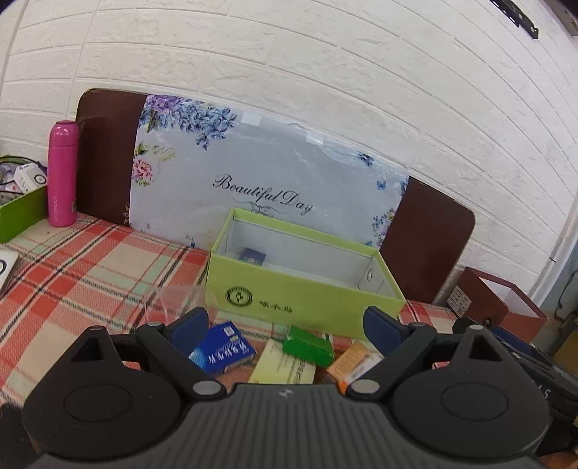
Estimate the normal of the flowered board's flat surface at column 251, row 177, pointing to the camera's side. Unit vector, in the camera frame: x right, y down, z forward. (0.04, 0.42, -0.91)
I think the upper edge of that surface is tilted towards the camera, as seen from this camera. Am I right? yes
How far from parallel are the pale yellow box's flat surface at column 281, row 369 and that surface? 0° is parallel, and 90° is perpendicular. 89°
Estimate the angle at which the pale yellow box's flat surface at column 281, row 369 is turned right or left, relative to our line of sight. 21° right
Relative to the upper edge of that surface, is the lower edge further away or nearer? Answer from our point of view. nearer
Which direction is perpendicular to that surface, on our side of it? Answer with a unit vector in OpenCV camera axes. (0.31, -0.86, -0.41)
